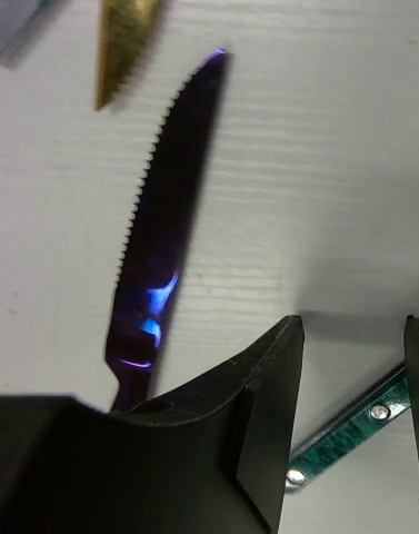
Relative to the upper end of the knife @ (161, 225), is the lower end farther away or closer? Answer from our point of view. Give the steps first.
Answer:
Ends: lower (119, 410); upper (204, 43)
Axis, upper to lower (right, down, forward): [-0.23, 0.86, 0.46]
Result: farther away
